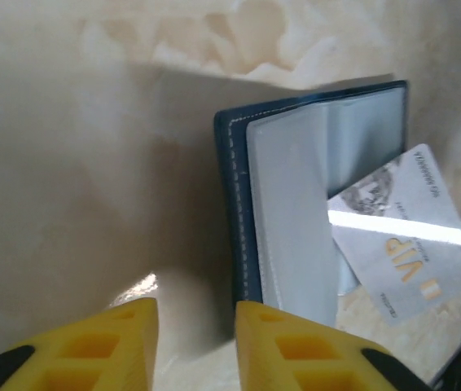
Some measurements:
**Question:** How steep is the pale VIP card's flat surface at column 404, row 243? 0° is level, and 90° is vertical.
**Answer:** 31°

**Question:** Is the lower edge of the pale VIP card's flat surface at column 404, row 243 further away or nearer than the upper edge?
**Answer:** further away

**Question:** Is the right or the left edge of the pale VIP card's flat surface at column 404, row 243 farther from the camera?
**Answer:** right

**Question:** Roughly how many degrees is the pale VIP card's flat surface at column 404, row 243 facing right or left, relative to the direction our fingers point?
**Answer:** right by 5°

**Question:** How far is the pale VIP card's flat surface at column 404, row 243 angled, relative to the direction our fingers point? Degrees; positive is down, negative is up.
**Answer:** -6

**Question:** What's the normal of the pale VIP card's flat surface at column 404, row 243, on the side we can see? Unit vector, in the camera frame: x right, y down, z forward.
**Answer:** x=0.18, y=0.34, z=-0.92

